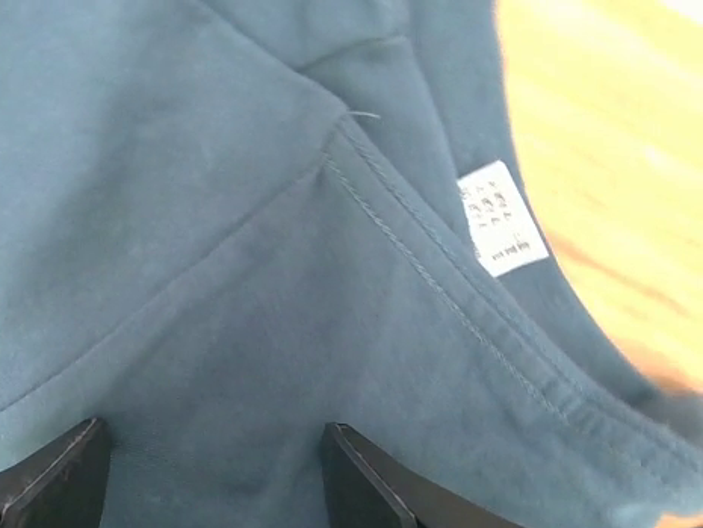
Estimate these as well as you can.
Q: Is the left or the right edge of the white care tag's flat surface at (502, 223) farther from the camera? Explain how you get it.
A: Normal (right, down, forward): x=0.26, y=-0.06, z=-0.96
Result: Right
